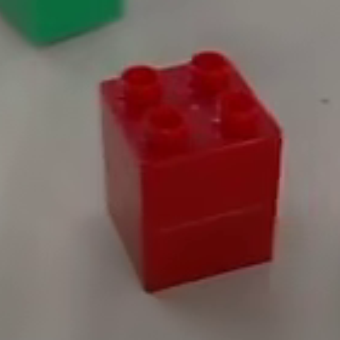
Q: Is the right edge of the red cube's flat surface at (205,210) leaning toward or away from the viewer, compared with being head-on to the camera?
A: away
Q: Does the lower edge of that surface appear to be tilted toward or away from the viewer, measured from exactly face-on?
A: away
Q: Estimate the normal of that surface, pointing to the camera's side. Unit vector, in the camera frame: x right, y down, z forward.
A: [0.30, 0.60, -0.74]
